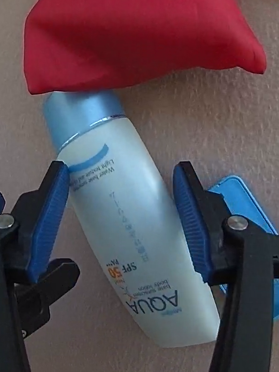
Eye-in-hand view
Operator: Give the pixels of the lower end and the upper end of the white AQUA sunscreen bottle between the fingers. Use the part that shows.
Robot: column 195, row 349 and column 70, row 85
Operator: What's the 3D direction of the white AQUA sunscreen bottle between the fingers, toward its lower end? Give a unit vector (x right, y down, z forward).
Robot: [0.42, 0.91, -0.03]
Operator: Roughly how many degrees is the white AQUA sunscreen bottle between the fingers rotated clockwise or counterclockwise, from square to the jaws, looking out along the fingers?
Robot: CCW by 29°
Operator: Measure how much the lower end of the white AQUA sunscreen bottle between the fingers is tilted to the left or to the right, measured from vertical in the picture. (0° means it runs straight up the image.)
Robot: right by 25°
